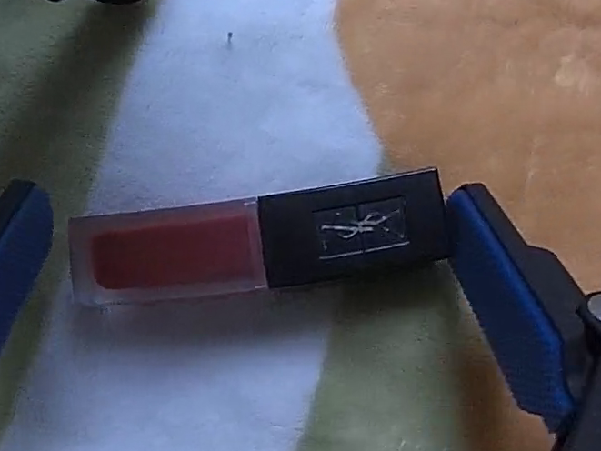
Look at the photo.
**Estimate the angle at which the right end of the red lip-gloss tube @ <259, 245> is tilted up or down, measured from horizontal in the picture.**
Up by 8°

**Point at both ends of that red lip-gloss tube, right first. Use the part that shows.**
<445, 209> and <70, 264>

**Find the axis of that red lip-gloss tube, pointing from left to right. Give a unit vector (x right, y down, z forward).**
[0.99, -0.16, -0.05]

